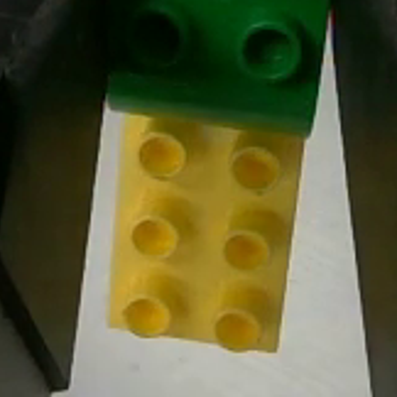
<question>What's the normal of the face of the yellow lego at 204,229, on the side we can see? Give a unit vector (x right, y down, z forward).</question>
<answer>(0.00, 0.58, -0.82)</answer>
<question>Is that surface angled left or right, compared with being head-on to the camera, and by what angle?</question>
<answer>1° right</answer>
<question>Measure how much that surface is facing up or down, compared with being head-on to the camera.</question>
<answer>37° down</answer>
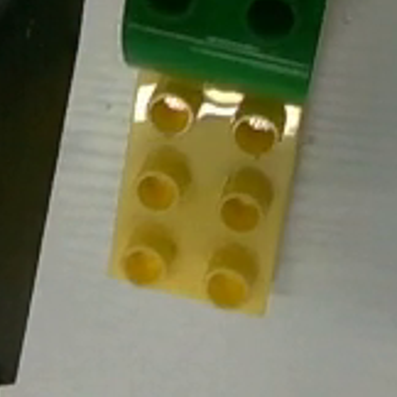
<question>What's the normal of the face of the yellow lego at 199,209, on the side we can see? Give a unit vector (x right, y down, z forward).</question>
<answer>(-0.22, 0.55, -0.81)</answer>
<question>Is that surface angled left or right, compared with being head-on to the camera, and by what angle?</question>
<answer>15° left</answer>
